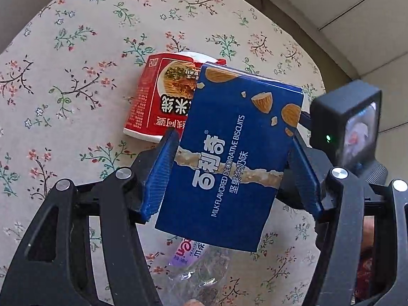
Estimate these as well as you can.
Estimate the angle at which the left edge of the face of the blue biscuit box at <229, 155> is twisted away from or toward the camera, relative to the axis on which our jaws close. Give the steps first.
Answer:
Normal (right, down, forward): [-0.12, 0.13, -0.98]
Line between the fingertips: [0.99, 0.02, -0.11]
Result: 0 degrees
